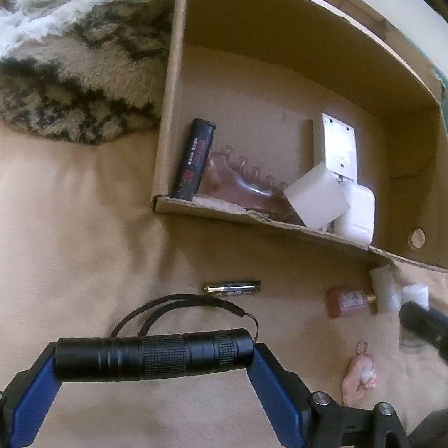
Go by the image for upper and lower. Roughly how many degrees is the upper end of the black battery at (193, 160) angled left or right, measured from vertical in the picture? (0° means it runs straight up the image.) 16 degrees right.
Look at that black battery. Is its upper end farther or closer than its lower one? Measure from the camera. Farther.
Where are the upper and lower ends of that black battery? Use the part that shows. (205, 120) and (181, 200)
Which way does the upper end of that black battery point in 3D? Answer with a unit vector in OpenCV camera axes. x=0.28, y=-0.95, z=0.13
